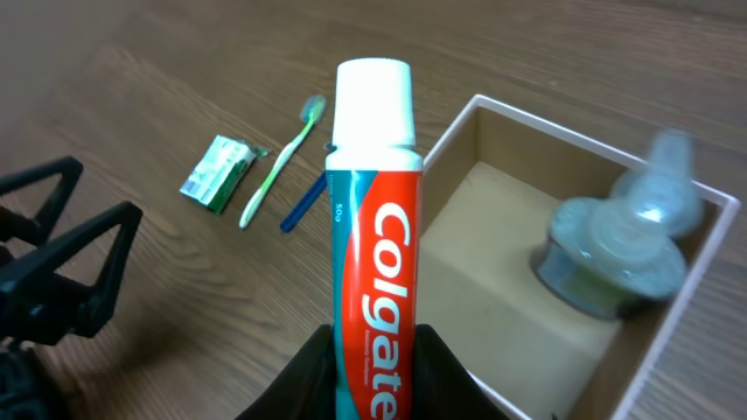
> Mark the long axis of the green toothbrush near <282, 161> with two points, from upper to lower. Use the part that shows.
<325, 97> and <238, 226>
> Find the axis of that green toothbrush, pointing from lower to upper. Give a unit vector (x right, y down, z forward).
x=0.48, y=-0.84, z=0.27
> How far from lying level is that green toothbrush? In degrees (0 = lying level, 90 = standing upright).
0 deg
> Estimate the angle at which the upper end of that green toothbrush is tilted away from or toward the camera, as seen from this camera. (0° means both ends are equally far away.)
Away by 15 deg
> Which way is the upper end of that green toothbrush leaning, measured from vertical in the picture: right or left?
Right
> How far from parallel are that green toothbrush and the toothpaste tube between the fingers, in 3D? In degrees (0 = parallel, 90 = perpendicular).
33 deg
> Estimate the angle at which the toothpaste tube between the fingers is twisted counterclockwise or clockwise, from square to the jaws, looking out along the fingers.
0 deg
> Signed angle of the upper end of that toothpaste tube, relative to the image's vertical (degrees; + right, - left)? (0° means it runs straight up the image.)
0
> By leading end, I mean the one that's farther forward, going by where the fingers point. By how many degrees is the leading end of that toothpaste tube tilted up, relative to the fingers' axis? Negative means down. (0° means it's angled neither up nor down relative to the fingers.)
65
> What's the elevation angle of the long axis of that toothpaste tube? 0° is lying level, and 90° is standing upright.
24 deg
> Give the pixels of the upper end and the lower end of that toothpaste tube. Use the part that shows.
<375, 59> and <373, 419>
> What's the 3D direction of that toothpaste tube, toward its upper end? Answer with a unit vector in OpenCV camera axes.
x=0.01, y=-1.00, z=0.01
